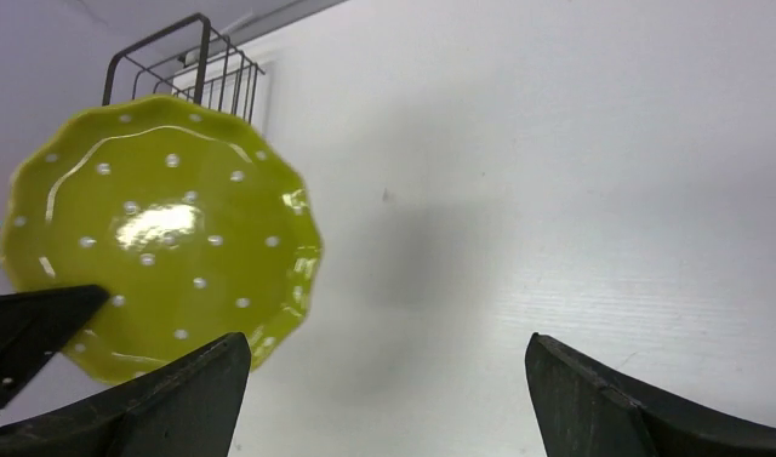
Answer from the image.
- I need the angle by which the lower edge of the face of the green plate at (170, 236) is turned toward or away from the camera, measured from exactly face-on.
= Away from the camera by 6°.
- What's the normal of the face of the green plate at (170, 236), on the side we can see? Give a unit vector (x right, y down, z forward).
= (0.22, 0.09, -0.97)
